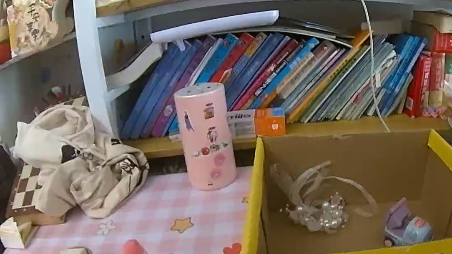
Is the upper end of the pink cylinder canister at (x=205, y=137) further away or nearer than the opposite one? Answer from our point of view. nearer
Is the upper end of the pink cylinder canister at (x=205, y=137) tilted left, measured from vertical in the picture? yes
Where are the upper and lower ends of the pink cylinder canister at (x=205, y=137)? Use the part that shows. (x=196, y=84) and (x=216, y=189)
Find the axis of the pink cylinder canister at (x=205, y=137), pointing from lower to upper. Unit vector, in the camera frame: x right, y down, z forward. [-0.16, -0.93, -0.32]
